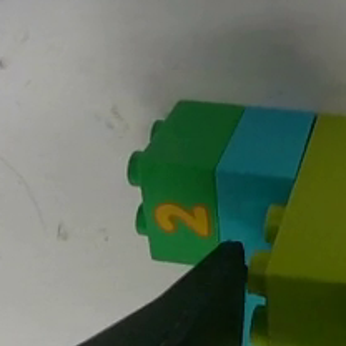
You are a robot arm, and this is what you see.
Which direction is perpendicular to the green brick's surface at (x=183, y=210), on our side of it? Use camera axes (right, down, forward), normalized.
[-0.38, 0.46, -0.80]
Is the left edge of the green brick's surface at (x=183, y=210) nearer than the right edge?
no
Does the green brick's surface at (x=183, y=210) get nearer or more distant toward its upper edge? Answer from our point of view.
nearer
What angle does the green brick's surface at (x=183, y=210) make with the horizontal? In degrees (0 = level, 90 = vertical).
6°
